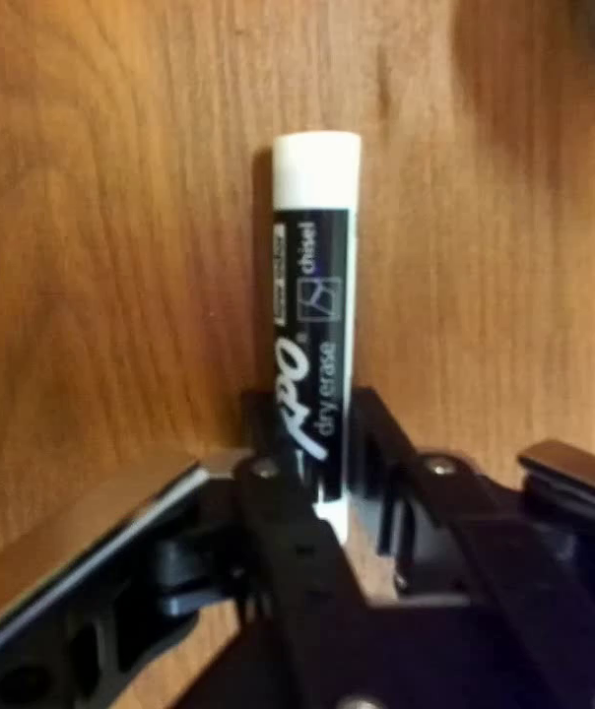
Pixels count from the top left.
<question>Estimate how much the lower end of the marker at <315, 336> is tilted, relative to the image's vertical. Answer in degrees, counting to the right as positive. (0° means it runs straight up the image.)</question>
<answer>1</answer>
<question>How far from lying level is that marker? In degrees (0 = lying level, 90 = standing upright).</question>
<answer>4 degrees</answer>
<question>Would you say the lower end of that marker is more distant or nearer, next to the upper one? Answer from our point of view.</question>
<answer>More distant</answer>
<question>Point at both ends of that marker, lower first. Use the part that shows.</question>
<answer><318, 539> and <312, 131></answer>
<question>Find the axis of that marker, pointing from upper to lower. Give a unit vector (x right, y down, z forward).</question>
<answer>(0.02, 0.97, 0.23)</answer>
